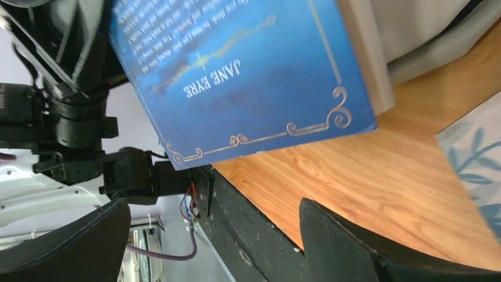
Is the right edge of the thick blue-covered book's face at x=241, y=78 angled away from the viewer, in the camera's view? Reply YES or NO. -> NO
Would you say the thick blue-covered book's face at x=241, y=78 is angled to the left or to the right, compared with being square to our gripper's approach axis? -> Left.
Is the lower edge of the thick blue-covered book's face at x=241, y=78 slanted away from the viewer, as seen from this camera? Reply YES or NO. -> YES
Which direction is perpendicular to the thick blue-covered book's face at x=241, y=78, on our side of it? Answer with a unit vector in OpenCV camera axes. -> (-0.51, 0.43, -0.74)
